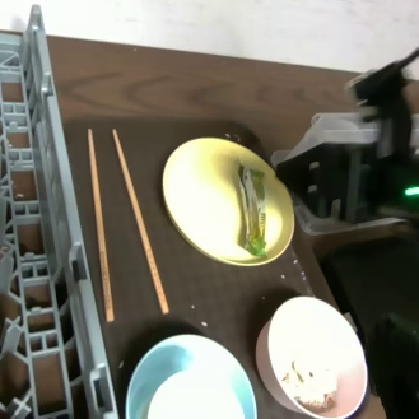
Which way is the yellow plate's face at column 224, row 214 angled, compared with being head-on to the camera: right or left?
Right.

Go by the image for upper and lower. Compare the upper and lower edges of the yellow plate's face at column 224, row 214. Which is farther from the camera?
Upper.

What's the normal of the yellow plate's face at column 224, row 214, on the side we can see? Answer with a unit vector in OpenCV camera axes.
(0.41, -0.47, -0.78)

